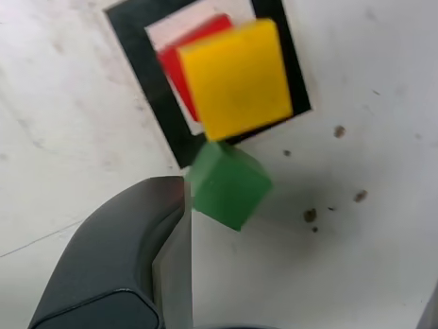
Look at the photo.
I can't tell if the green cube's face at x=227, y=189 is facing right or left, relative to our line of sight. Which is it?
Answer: Right
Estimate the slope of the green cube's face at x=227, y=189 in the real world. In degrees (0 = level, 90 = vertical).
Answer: 2°
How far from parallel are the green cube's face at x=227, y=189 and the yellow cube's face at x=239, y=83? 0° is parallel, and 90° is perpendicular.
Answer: 2°
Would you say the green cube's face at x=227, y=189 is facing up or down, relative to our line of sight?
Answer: Down
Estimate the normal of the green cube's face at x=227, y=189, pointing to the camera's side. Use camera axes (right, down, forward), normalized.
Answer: [0.18, 0.33, -0.93]
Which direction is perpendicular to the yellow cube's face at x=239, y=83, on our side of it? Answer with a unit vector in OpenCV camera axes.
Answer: [0.16, 0.31, -0.94]
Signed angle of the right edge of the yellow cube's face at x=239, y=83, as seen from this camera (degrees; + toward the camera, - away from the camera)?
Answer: -12
